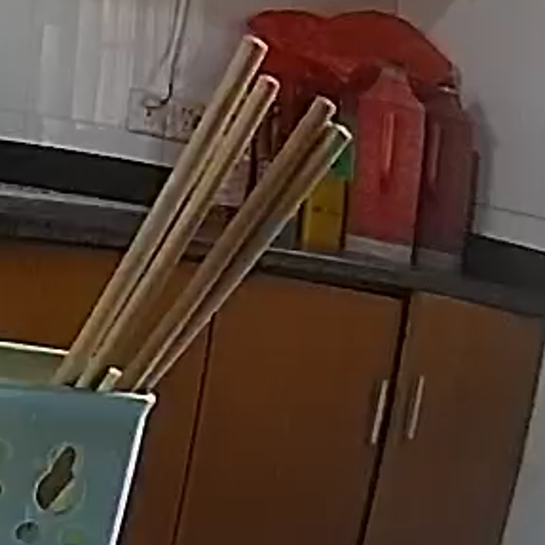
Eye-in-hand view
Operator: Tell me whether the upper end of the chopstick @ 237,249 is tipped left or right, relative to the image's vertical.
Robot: Right.
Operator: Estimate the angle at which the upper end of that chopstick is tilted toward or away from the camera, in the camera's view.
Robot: Toward the camera by 5 degrees.
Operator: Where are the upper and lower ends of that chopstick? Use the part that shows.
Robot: 341,112 and 128,386
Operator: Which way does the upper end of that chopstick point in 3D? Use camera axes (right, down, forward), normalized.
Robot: x=0.64, y=-0.76, z=-0.08
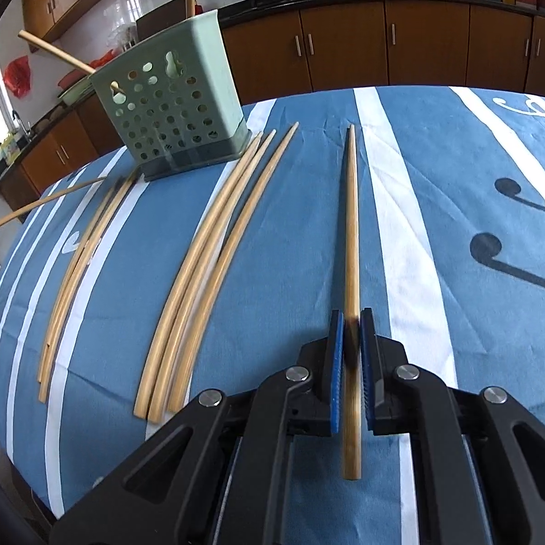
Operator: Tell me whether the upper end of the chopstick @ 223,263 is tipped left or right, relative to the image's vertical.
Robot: Right.
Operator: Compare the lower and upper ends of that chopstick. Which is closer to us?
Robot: The lower end.
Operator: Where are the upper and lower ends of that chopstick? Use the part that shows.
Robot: 297,121 and 172,412
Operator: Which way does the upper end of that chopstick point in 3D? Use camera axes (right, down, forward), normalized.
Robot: x=0.28, y=-0.84, z=0.47
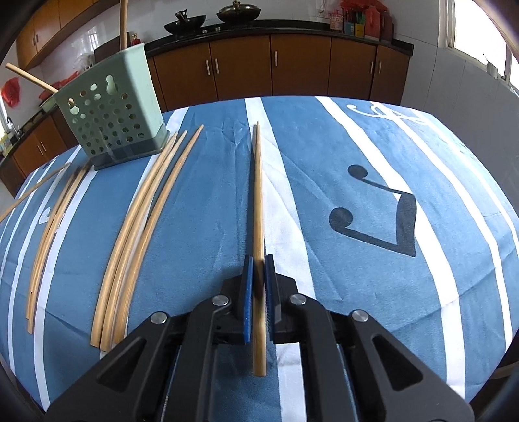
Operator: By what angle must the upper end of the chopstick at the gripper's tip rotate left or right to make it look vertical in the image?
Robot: Turn it right by 1 degree.
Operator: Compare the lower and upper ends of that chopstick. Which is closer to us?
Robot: The lower end.
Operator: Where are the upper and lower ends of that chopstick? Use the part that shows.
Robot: 257,121 and 260,376
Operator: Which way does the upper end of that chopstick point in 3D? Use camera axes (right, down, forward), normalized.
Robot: x=-0.01, y=-0.77, z=0.63
